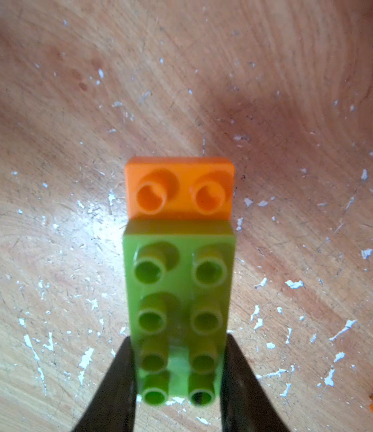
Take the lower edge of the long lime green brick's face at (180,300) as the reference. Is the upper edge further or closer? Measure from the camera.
closer
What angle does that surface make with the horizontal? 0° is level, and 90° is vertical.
2°
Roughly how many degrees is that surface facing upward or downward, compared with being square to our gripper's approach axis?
6° upward
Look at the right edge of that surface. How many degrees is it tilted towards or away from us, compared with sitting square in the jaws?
0°
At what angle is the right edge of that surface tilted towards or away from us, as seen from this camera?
0°
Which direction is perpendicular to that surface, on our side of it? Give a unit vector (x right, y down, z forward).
x=0.02, y=0.38, z=-0.93
